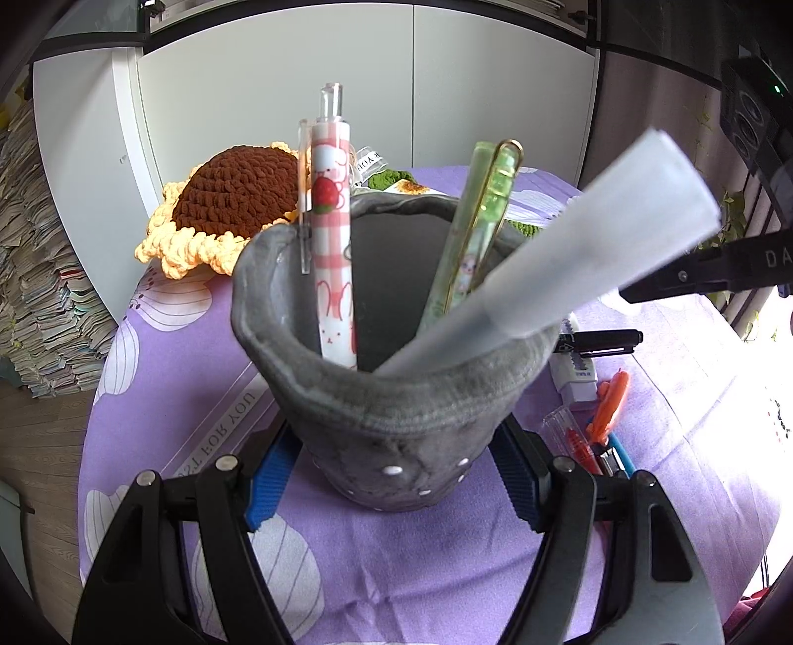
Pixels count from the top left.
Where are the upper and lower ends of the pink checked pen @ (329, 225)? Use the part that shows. (330, 83) and (338, 369)
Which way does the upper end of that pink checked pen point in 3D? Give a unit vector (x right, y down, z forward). x=0.01, y=-0.92, z=-0.39
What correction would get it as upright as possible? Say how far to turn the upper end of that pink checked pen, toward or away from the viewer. turn it 22° toward the viewer
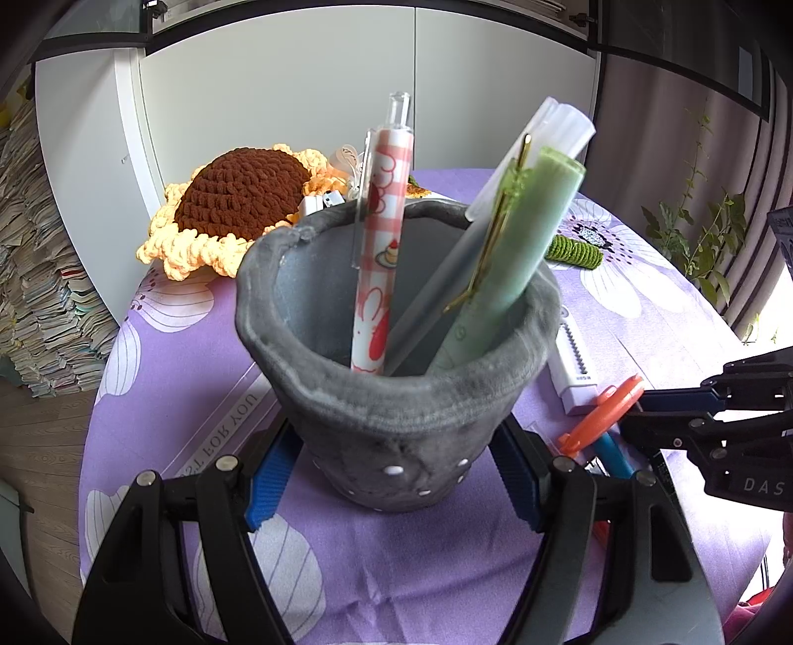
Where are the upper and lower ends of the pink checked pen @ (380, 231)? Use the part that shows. (397, 92) and (367, 373)
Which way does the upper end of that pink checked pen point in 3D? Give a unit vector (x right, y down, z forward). x=0.11, y=-0.93, z=-0.34
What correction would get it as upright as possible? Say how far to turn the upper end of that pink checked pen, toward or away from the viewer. turn it 25° toward the viewer
